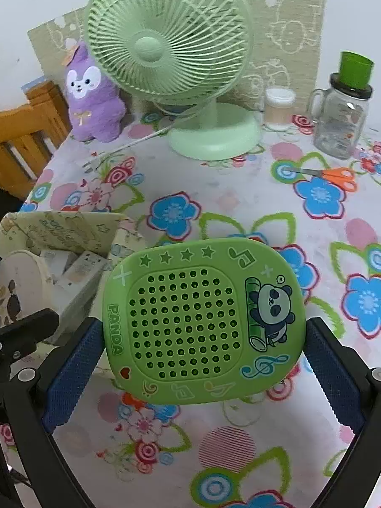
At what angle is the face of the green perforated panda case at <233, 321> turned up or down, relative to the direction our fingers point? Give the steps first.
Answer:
Normal (right, down, forward): [-0.09, -0.23, -0.97]
Fingers: [0.05, -0.27, 0.96]
Result: 29 degrees up.
